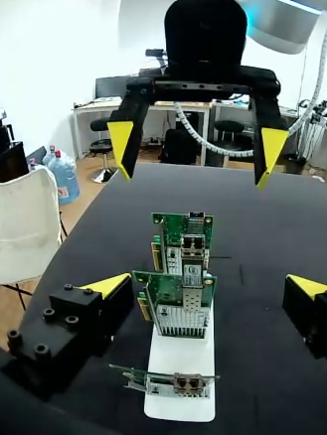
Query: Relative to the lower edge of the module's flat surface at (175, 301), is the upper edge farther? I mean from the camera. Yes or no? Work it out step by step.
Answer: Normal (right, down, forward): (-0.23, 0.57, -0.79)
Result: No
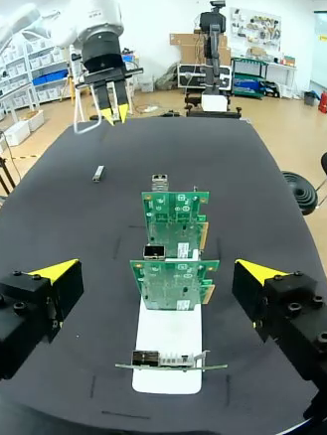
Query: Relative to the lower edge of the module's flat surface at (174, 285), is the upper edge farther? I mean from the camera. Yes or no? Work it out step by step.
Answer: Normal (right, down, forward): (-0.04, 0.73, -0.68)
Result: No
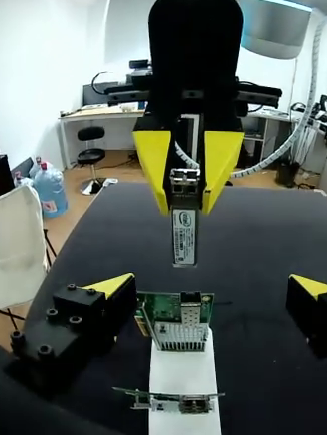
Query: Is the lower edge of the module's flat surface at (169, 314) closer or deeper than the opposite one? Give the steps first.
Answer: Normal (right, down, forward): (-0.11, 0.51, -0.85)
Result: Deeper
